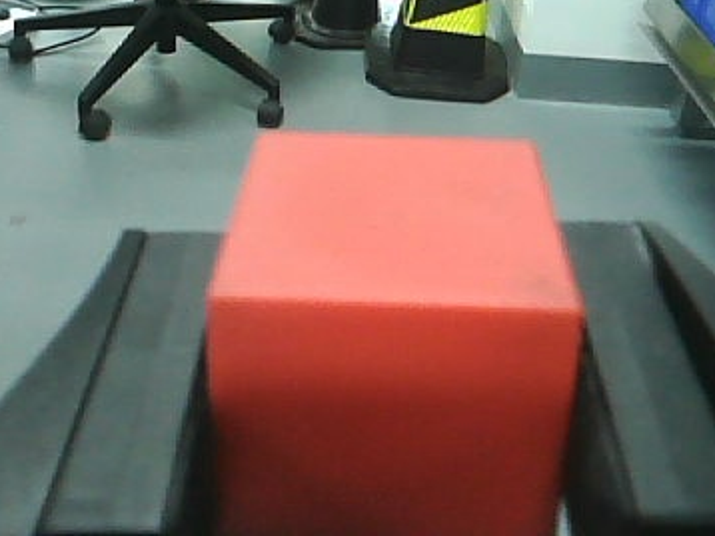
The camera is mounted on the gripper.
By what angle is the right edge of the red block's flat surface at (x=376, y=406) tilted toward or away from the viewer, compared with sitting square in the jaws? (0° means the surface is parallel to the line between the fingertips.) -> Away by 5 degrees
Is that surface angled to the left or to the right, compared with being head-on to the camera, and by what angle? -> Right by 8 degrees
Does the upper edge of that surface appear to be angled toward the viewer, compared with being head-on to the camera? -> Yes
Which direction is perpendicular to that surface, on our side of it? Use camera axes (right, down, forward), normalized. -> (0.09, 0.53, -0.84)
